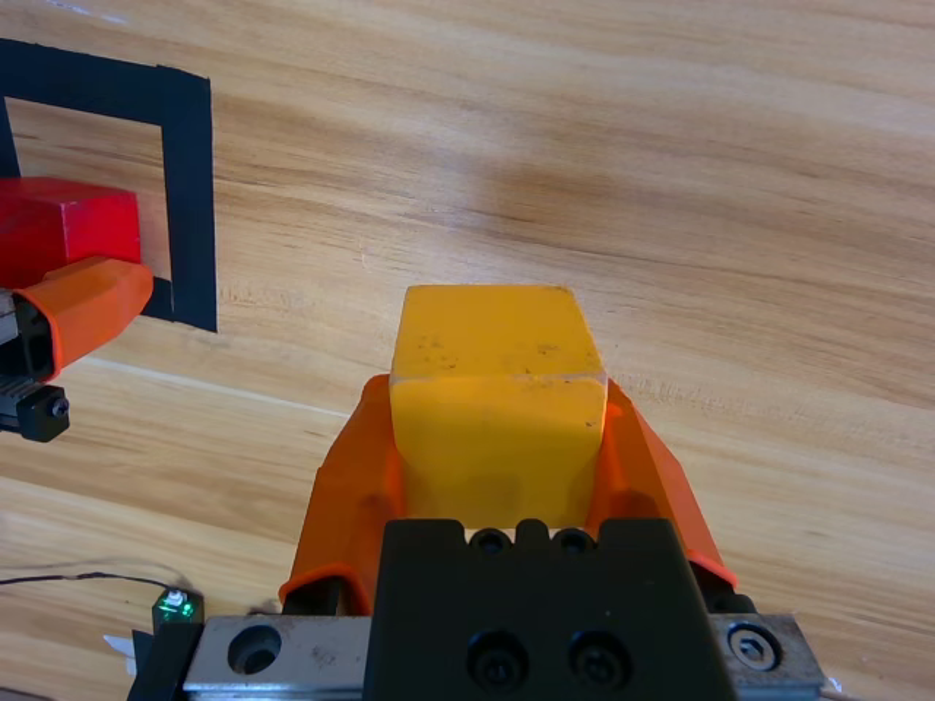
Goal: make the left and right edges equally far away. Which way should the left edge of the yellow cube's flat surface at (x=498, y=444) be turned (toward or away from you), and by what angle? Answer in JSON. {"turn": "away", "degrees": 4}
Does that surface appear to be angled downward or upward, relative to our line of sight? Down
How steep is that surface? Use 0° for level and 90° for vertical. 8 deg
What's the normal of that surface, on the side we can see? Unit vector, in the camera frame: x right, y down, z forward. x=0.01, y=0.47, z=-0.88
